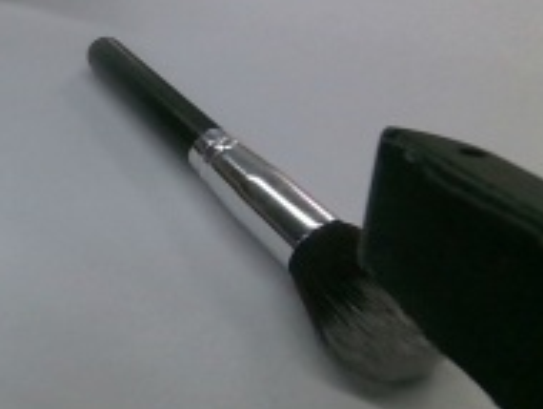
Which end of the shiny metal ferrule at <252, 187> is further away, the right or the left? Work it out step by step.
Ends: left <199, 137>; right <310, 241>
Axis, right to left (right, down, forward): [-0.61, -0.61, 0.51]
Result: left

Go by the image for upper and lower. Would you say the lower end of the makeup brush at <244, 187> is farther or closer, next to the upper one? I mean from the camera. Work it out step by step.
Ends: lower <429, 372>; upper <97, 39>
Axis, upper to lower (right, down, forward): [0.58, 0.61, -0.54]
Result: closer

